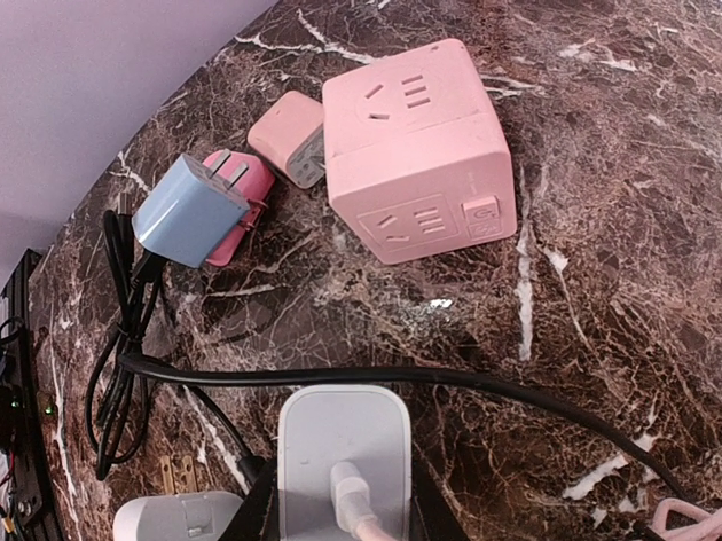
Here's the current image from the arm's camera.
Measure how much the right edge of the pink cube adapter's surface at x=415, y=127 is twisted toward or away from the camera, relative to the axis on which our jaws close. toward the camera by 24°
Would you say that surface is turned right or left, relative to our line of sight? left
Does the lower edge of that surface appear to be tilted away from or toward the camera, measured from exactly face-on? toward the camera
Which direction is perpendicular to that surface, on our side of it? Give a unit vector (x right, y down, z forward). (-0.38, -0.35, -0.86)
